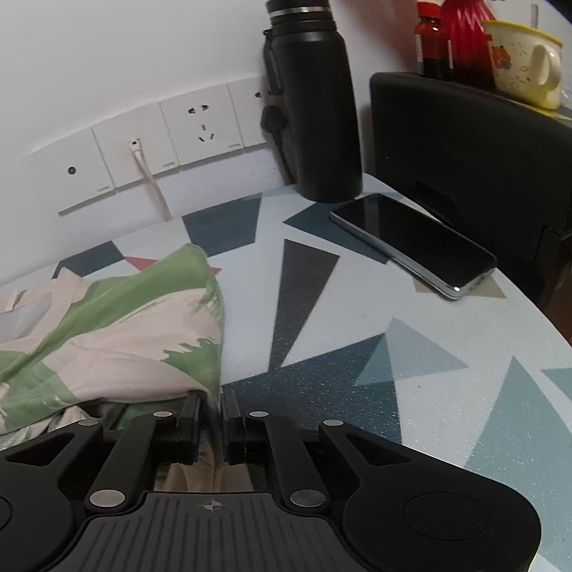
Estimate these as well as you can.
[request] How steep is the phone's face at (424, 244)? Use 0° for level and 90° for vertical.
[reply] 2°
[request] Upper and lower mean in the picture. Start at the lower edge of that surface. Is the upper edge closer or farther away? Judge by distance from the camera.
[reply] Farther away
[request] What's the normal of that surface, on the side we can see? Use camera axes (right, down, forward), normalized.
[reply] (-0.13, -0.76, -0.63)
